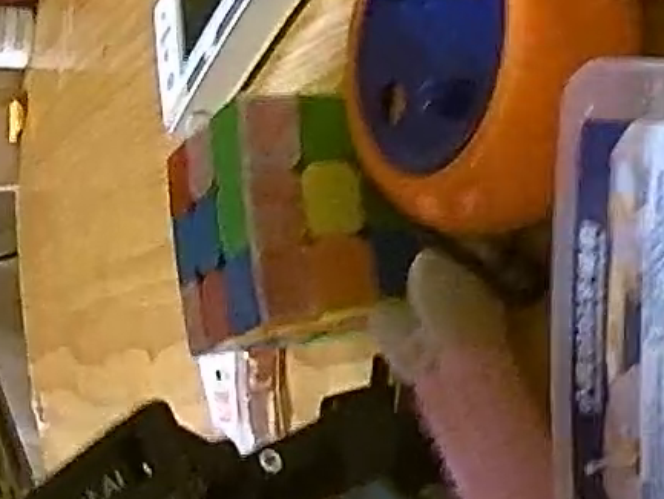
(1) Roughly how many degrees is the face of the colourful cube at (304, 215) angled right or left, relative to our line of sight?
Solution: right by 27°
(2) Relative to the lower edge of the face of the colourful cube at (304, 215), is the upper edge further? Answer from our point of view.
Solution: yes
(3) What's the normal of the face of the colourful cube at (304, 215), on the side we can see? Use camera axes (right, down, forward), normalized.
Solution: (0.46, -0.24, -0.85)
